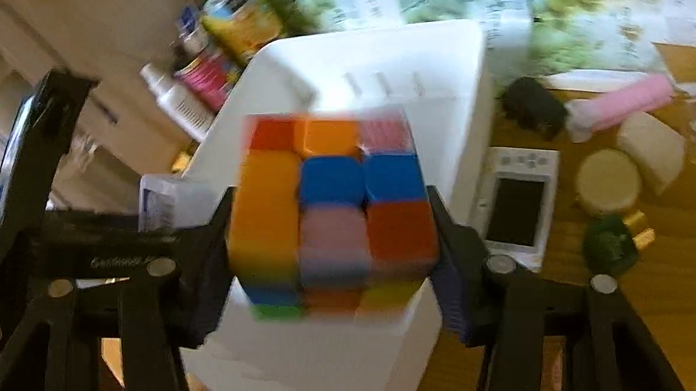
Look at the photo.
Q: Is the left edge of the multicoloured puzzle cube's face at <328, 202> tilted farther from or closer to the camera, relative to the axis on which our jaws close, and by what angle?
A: 1° farther.
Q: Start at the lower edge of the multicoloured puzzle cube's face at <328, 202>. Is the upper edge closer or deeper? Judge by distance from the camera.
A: Deeper.
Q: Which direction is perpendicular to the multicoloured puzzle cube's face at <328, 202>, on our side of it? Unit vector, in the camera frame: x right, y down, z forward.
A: x=0.02, y=-0.55, z=-0.83
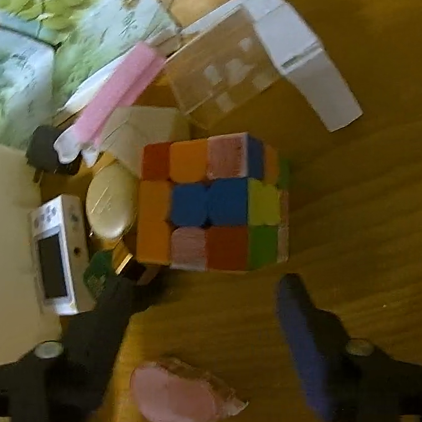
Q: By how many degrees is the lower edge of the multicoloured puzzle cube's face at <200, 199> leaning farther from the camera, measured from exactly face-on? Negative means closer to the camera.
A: -6
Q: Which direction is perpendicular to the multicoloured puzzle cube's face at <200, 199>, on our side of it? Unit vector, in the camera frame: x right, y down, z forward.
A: x=-0.49, y=-0.07, z=-0.87
